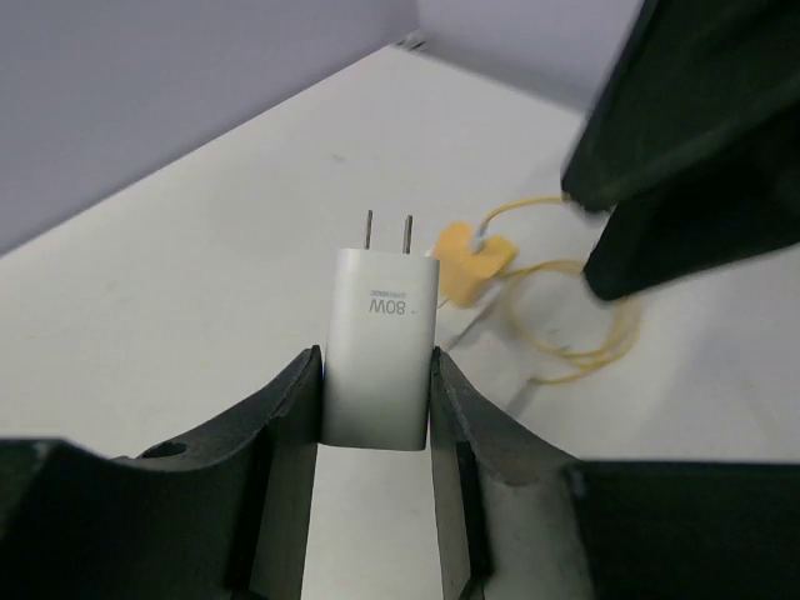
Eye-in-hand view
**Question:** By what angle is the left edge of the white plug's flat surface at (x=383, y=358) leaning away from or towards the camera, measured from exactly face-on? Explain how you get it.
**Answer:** Normal (right, down, forward): (0.05, -0.09, -0.99)
Result: 1° towards.

